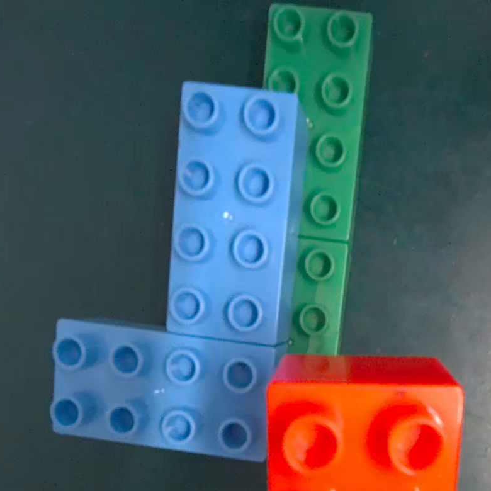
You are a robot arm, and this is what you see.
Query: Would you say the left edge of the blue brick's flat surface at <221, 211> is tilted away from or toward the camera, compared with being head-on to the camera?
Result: Away from the camera.
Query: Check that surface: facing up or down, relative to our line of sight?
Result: Up.
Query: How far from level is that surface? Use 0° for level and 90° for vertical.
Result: 4°.
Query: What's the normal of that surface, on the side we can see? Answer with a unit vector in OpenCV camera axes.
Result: x=-0.34, y=-0.11, z=-0.94
